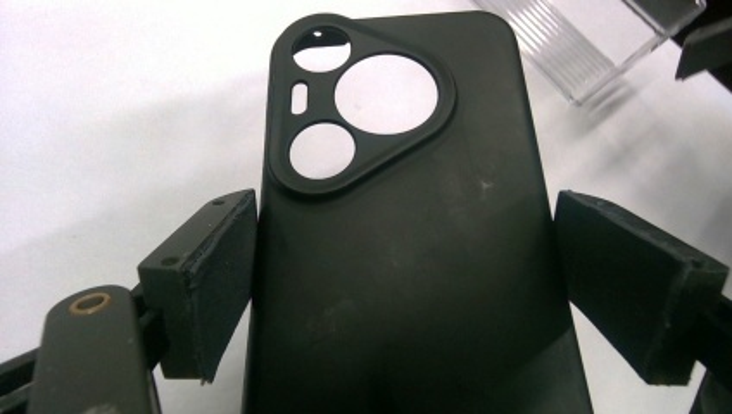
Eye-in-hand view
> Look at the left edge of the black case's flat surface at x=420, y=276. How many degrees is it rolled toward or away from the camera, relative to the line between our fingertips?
Away by 5 degrees
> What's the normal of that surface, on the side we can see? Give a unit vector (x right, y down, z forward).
(-0.08, -0.29, -0.95)
